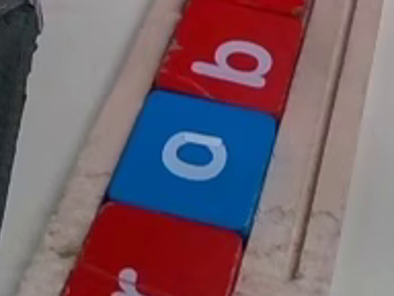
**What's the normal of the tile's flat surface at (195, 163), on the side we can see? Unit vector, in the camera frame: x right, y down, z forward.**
[0.02, -0.57, -0.82]

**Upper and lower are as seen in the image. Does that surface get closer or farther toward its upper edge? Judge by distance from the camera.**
Farther.

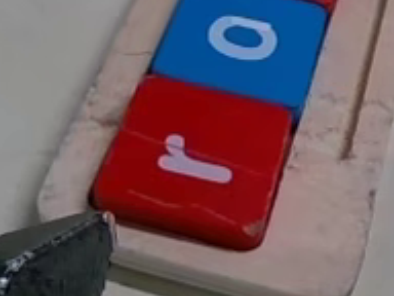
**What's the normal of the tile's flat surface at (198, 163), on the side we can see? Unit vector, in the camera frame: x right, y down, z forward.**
[0.07, -0.60, -0.80]

